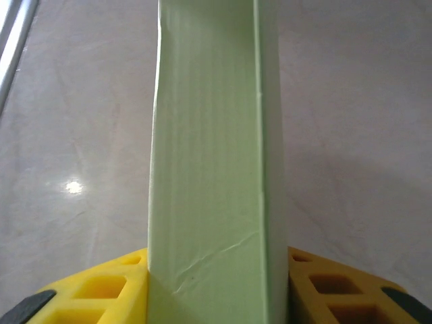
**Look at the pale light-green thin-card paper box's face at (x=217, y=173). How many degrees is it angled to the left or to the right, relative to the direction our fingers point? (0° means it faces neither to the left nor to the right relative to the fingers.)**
left by 6°

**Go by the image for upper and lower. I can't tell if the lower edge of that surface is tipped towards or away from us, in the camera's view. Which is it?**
towards

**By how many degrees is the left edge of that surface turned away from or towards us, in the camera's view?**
away by 5°

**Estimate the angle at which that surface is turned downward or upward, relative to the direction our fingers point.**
up by 39°

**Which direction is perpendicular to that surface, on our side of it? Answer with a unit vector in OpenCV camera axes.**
x=-0.09, y=-0.23, z=-0.97

